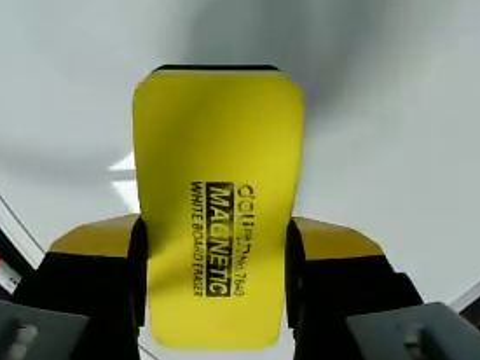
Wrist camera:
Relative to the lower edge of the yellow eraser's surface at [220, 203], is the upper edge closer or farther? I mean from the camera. closer
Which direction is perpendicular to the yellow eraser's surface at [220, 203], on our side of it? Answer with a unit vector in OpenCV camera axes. x=0.04, y=0.40, z=-0.92
